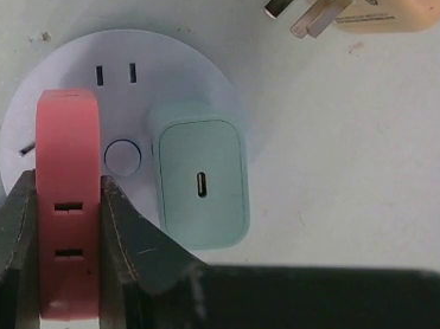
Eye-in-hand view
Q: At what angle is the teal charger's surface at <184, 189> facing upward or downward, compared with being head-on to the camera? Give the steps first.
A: Normal (right, down, forward): [0.23, 0.23, -0.95]
Result: down by 17 degrees
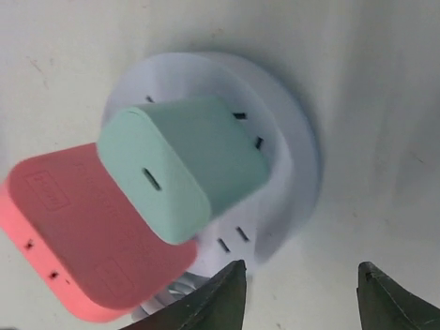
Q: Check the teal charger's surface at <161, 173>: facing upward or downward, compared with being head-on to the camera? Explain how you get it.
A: Normal (right, down, forward): [-0.52, 0.24, -0.82]
Result: down
